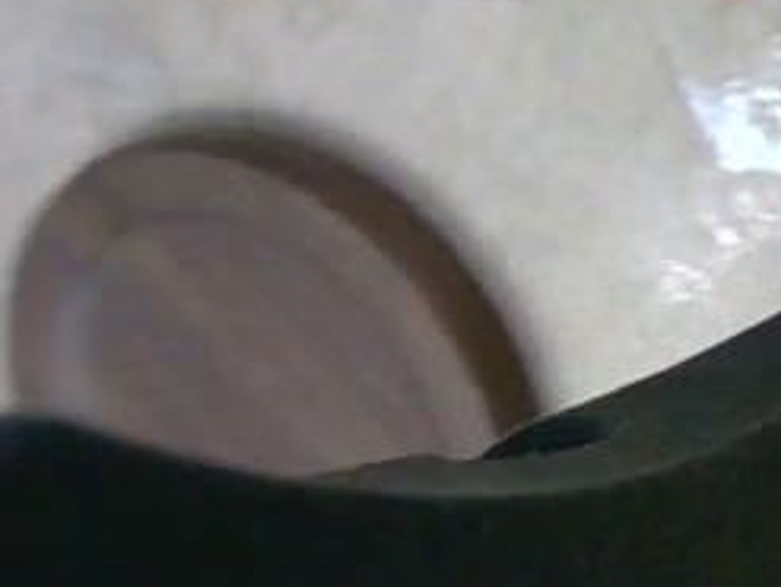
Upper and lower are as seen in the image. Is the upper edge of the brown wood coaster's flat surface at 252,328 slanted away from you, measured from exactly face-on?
No
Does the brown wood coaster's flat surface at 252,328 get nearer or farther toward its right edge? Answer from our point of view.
Nearer
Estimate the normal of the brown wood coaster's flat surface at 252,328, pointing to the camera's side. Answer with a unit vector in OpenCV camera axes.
x=-0.71, y=0.35, z=-0.60
